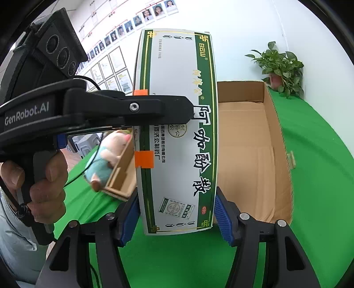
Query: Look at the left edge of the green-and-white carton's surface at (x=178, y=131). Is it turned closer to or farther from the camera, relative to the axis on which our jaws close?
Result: closer
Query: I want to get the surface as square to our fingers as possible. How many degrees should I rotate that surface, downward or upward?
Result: turn it 6° down
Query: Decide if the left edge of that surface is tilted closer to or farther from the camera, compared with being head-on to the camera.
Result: closer
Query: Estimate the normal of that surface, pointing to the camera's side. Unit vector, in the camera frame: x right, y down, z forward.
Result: (0.16, 0.09, -0.98)
